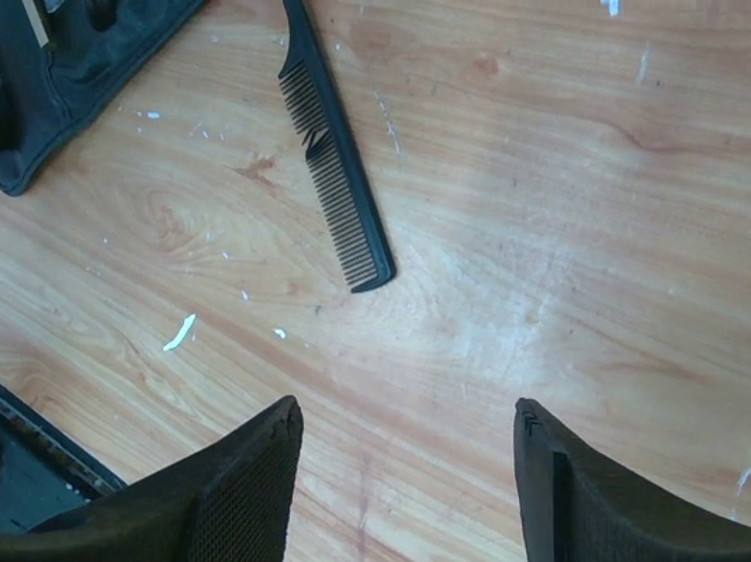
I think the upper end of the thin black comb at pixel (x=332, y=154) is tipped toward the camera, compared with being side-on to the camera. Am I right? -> no
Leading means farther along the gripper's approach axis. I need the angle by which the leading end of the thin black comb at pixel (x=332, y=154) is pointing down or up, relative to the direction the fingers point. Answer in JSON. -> {"direction": "up", "degrees": 42}
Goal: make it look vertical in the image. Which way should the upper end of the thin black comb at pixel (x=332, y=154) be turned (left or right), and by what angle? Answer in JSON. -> {"turn": "right", "degrees": 18}
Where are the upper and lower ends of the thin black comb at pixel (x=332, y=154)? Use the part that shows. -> (x=283, y=1) and (x=375, y=288)
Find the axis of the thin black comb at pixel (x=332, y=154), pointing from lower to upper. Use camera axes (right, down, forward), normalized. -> (-0.30, -0.95, 0.08)
